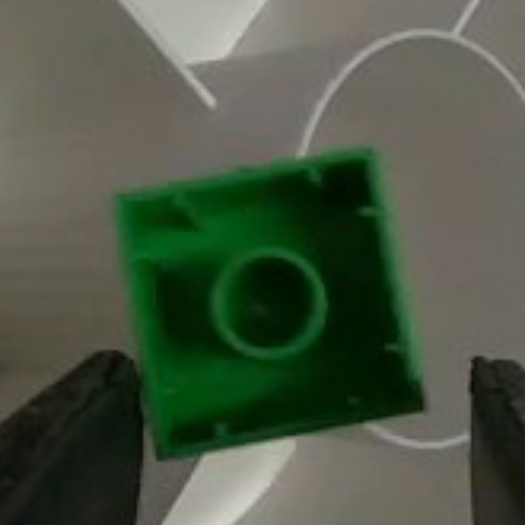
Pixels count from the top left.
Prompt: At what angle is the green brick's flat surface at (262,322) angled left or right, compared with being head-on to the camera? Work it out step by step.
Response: Normal (right, down, forward): (0.00, 0.00, -1.00)
Result: 0°.

